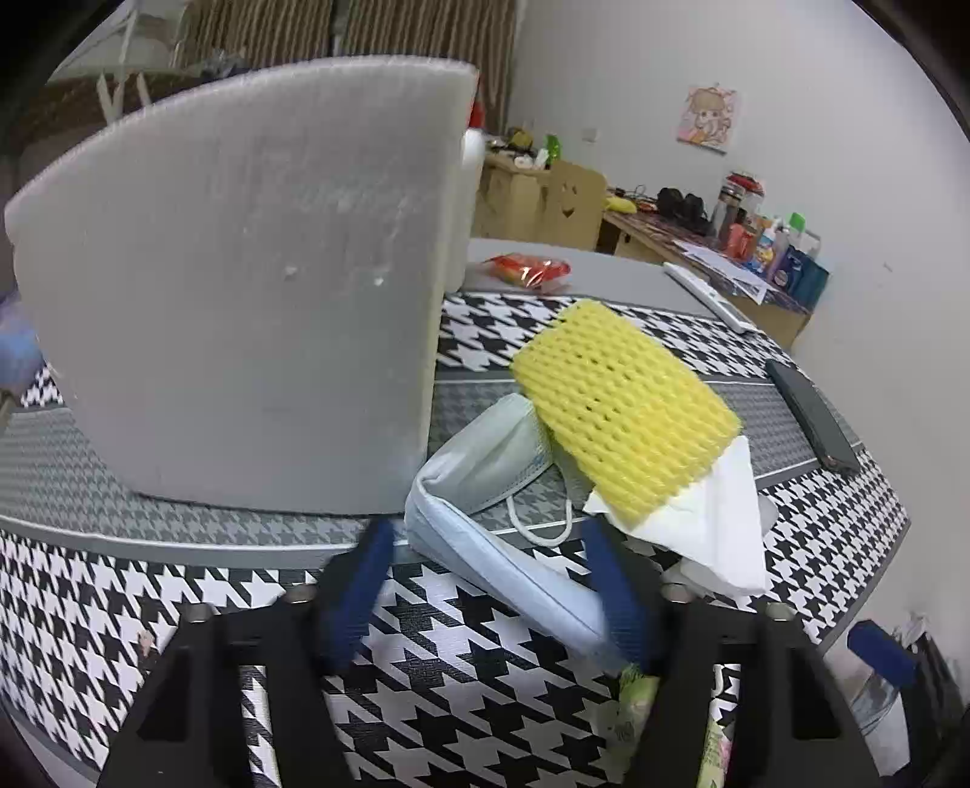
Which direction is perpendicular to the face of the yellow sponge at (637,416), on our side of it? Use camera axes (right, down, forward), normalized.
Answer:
x=-0.39, y=-0.37, z=-0.84
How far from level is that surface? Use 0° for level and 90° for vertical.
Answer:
41 deg
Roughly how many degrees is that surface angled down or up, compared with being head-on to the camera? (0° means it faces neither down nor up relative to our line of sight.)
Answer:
Up by 19 deg
